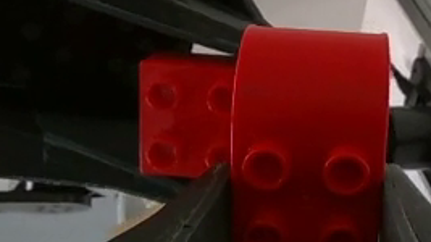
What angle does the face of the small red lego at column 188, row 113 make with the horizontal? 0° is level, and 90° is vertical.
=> 70°.
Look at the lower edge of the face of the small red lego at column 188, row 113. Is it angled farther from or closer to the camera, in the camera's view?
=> Farther.
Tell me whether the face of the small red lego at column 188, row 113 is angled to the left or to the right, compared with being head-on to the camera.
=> Left.
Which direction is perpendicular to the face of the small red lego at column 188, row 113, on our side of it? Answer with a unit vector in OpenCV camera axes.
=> x=-0.29, y=0.23, z=-0.93
